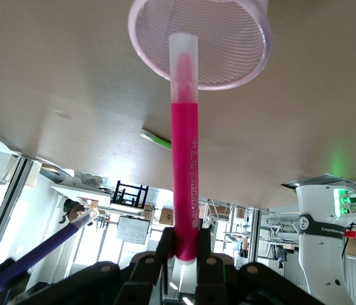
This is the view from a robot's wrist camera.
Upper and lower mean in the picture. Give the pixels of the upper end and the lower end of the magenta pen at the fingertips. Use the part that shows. (182, 33) and (188, 263)
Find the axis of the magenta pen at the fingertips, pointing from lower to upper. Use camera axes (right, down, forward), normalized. [-0.03, -0.99, -0.14]
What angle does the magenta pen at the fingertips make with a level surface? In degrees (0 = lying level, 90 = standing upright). 60°
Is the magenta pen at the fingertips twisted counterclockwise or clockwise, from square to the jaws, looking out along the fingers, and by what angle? 0°
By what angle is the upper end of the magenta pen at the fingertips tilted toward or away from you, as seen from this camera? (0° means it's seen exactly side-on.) 9° toward
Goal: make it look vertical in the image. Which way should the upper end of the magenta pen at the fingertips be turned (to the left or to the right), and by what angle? turn it 2° right
